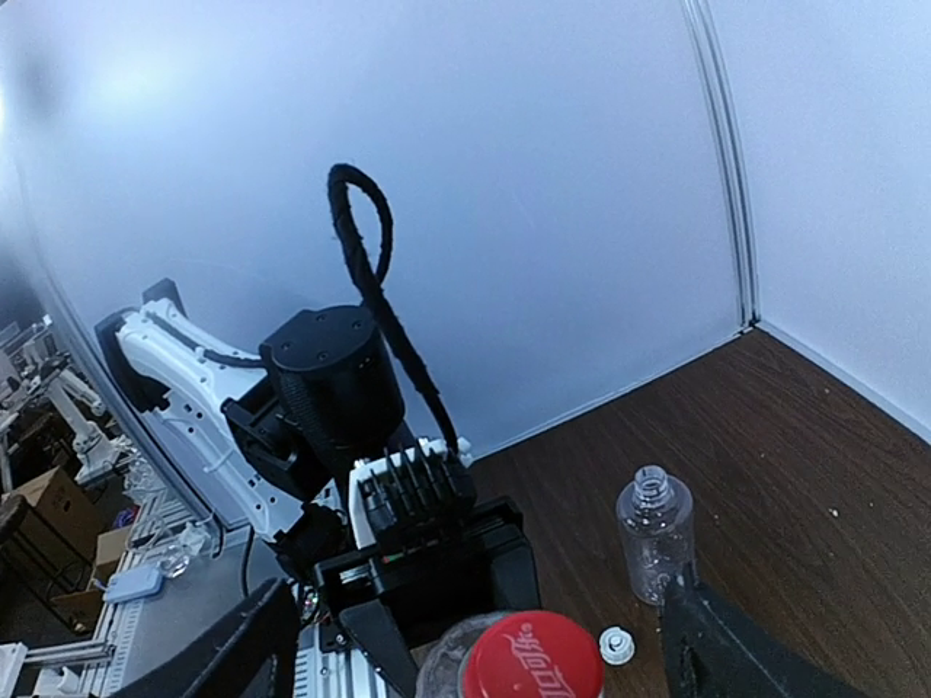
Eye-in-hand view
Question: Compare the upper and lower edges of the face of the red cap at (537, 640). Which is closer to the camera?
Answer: lower

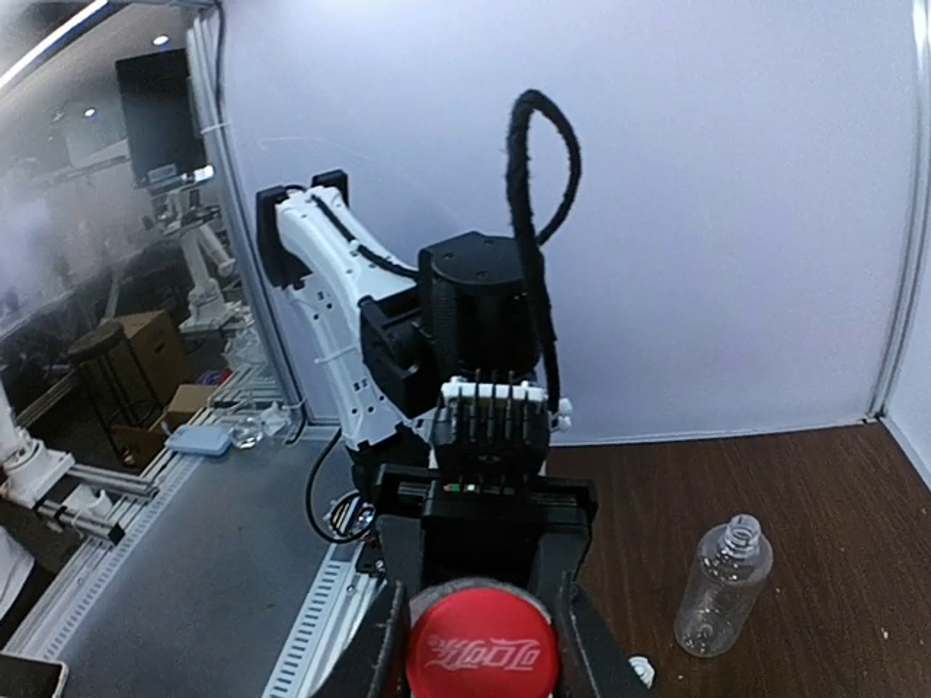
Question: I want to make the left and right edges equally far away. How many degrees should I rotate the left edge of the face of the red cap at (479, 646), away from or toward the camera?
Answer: 0 degrees

